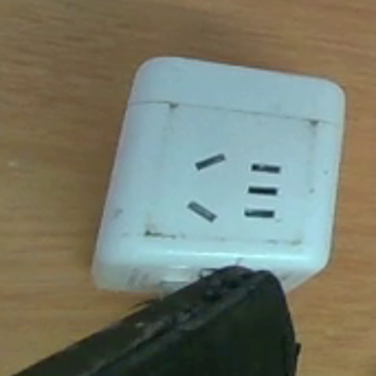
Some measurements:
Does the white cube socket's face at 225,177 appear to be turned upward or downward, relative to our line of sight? Up
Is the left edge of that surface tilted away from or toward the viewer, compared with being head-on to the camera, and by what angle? Toward by 6 degrees
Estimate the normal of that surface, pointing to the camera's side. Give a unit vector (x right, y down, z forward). (0.08, -0.22, -0.97)
